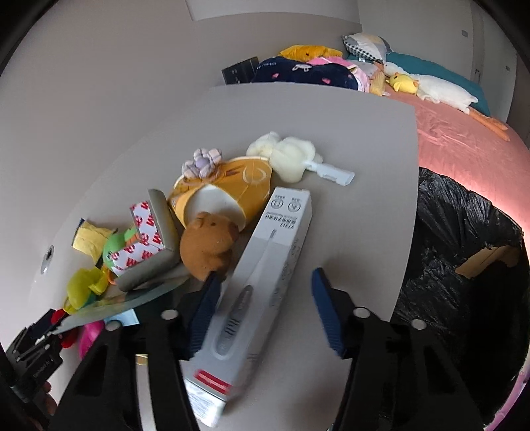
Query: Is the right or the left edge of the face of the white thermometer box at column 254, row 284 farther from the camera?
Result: The left edge.
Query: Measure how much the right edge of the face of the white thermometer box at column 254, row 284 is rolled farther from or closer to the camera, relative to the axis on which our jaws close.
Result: 5 degrees closer to the camera.
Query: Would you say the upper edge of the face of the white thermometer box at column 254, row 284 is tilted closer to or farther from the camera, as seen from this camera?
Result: Farther from the camera.
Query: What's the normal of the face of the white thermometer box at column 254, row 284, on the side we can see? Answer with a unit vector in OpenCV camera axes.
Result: x=-0.09, y=-0.56, z=-0.83
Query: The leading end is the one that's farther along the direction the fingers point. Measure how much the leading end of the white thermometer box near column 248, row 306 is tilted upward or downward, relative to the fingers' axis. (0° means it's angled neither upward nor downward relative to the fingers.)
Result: 45 degrees upward.
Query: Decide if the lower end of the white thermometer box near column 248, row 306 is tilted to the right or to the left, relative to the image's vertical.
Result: To the left.
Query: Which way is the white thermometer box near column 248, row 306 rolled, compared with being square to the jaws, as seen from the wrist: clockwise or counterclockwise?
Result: Clockwise.
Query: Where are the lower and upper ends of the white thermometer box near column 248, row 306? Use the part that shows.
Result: column 196, row 420 and column 298, row 186
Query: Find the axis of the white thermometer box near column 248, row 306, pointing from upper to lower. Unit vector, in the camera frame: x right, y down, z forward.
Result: x=-0.37, y=0.78, z=-0.50
